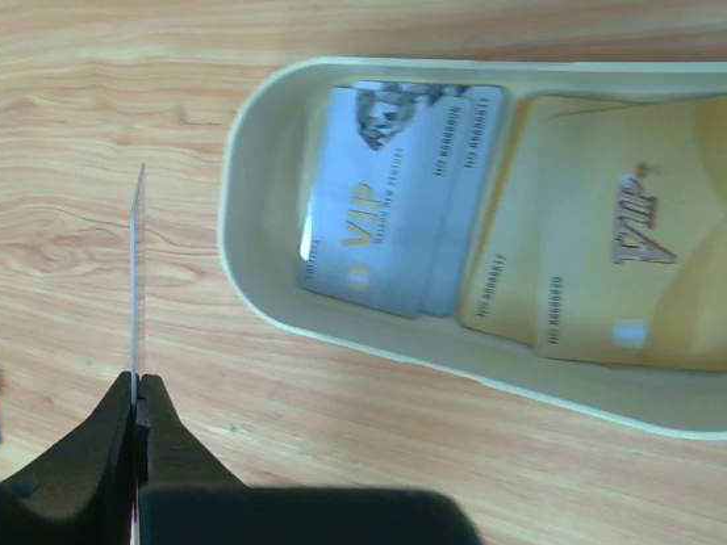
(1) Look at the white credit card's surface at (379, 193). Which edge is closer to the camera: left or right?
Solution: Right
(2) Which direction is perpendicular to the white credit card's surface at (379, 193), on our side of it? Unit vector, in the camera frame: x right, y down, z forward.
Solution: (-0.26, 0.19, -0.95)
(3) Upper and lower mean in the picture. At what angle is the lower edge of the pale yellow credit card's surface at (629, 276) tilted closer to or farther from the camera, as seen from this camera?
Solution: 5 degrees farther
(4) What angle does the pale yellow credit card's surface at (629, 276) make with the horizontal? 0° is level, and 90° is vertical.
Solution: 6 degrees
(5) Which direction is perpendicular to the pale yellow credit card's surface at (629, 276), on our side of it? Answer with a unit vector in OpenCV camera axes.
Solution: (-0.24, 0.08, -0.97)
